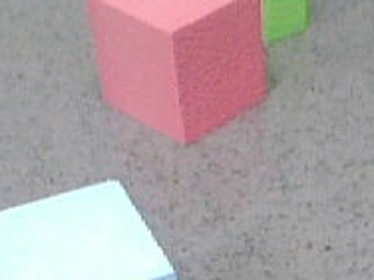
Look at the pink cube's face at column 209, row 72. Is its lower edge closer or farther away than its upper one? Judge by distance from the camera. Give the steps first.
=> Normal (right, down, forward): (0.66, 0.36, -0.65)
Result: farther away
